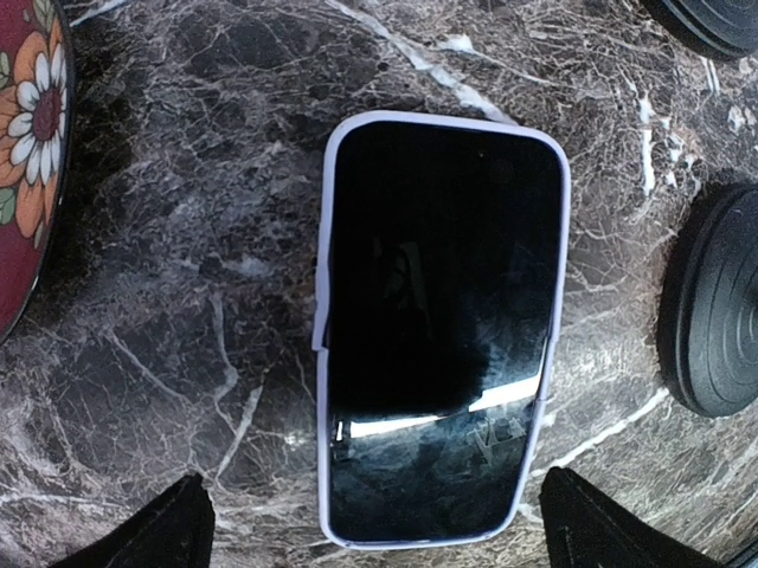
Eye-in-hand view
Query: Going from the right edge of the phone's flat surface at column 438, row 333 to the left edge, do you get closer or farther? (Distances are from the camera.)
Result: Closer.
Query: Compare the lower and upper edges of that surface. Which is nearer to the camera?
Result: The upper edge.
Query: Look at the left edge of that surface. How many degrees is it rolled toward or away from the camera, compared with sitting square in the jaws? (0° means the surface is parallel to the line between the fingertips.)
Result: Toward the camera by 5 deg.
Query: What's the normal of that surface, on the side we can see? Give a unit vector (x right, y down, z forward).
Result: (0.11, 0.17, -0.98)
